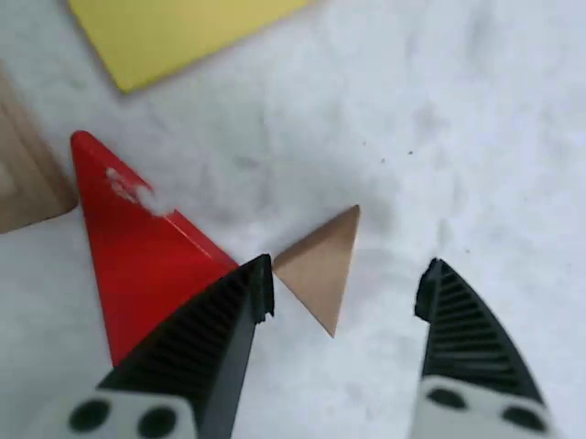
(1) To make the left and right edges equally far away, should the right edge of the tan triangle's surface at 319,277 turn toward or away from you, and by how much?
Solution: Turn it toward me by 3 degrees
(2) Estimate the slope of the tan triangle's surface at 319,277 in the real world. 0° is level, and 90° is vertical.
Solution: 4 degrees
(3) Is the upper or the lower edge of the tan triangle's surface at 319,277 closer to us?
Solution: Upper
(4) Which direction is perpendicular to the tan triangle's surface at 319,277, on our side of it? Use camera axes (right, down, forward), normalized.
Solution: x=-0.01, y=0.34, z=-0.94
